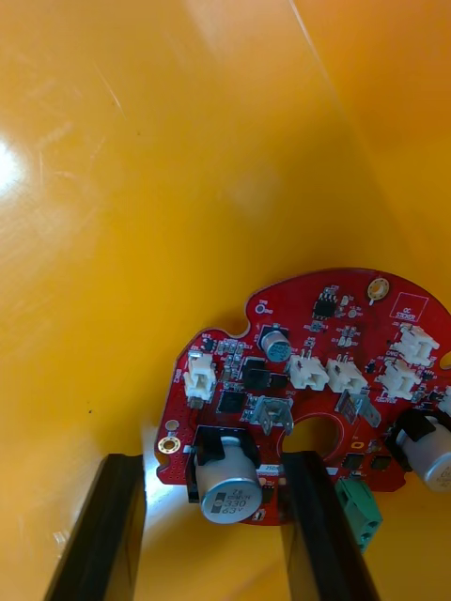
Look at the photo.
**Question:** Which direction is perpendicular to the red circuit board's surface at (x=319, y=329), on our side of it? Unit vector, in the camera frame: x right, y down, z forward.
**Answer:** [0.14, 0.28, -0.95]

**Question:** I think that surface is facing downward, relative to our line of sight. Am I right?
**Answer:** Yes.

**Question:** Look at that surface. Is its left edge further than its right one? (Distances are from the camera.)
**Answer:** No.

